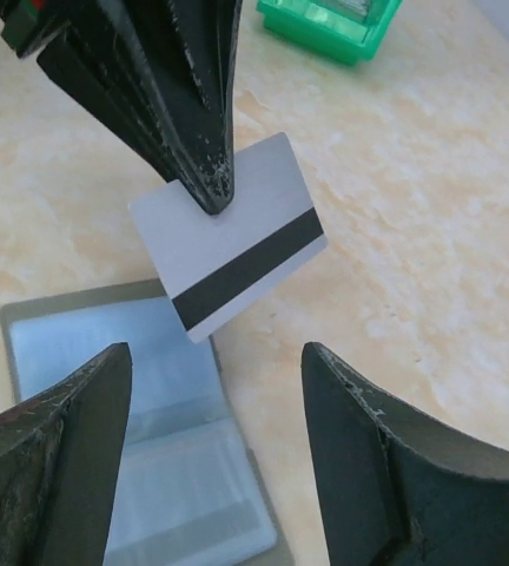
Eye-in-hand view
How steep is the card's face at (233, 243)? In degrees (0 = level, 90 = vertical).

35°

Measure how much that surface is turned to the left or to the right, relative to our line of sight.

40° right

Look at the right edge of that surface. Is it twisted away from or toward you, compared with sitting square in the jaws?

away

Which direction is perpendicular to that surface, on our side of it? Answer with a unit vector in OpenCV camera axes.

(0.67, -0.05, -0.74)

